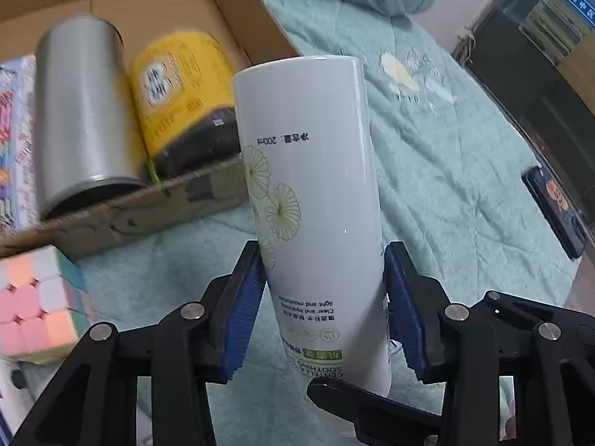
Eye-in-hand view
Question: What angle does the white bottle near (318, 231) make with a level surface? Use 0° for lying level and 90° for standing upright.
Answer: 34°

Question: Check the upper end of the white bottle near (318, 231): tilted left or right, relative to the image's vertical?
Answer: Left

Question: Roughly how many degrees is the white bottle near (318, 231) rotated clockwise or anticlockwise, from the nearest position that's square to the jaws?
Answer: Anticlockwise by 8°

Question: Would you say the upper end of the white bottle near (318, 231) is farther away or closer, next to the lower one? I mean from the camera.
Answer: Closer

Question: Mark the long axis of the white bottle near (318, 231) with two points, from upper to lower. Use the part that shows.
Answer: (295, 57) and (345, 402)

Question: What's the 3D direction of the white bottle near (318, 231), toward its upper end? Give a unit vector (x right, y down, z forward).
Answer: (-0.15, -0.95, -0.26)

